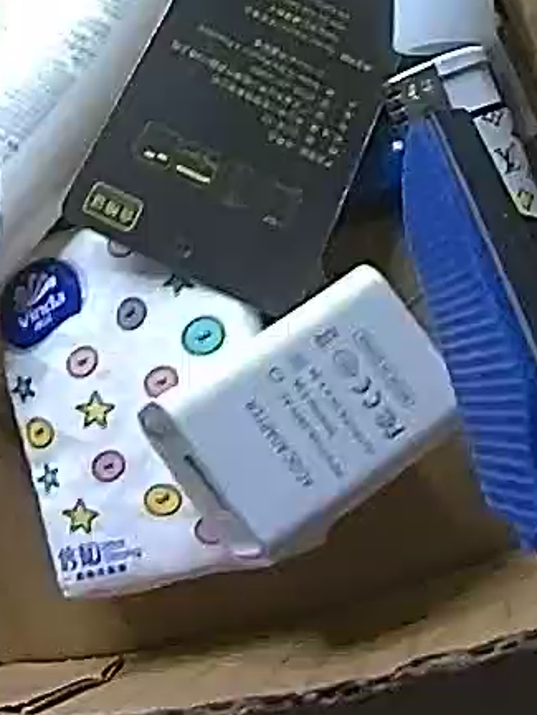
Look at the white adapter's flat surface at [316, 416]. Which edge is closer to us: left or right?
the left edge

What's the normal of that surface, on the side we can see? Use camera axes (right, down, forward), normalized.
[0.30, -0.20, -0.93]

